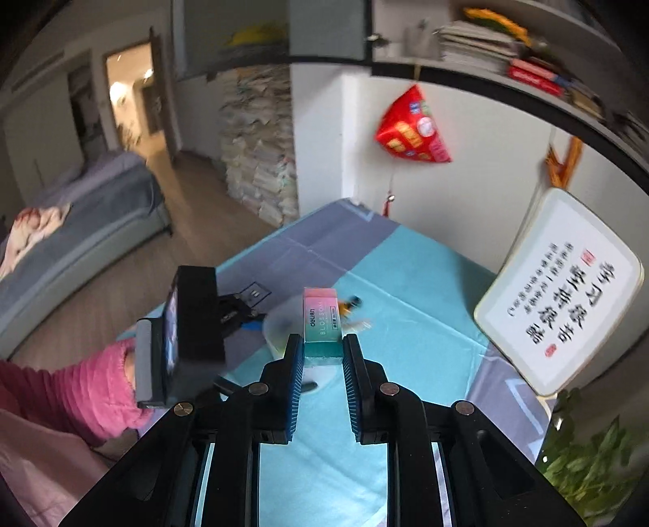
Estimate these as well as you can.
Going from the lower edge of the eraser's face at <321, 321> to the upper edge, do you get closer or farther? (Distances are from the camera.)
Farther

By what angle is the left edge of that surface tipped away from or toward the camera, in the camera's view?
2 degrees toward

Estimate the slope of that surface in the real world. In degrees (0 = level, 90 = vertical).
4 degrees

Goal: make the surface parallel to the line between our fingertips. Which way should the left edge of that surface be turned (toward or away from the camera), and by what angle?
Turn it 2 degrees away from the camera

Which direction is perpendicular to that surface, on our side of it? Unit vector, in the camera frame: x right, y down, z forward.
[0.04, -0.71, -0.70]

